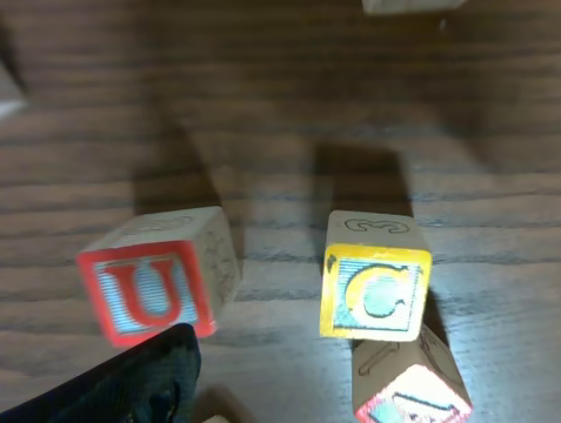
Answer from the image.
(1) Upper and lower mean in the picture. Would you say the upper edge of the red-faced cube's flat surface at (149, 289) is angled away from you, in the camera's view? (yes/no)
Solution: No
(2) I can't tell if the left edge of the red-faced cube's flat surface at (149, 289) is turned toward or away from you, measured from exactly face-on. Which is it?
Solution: Away
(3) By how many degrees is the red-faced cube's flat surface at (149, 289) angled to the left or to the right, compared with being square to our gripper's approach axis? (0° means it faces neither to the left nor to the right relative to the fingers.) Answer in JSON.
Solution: {"direction": "right", "degrees": 5}
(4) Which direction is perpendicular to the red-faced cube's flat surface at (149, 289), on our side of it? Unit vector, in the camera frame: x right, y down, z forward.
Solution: (-0.15, 0.29, -0.94)
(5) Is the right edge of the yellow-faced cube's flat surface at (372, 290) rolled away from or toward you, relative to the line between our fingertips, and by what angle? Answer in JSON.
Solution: {"direction": "away", "degrees": 5}
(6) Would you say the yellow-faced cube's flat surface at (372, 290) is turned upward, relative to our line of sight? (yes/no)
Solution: No
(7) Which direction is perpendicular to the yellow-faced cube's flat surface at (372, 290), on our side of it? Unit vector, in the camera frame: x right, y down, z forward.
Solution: (-0.15, 0.32, -0.94)
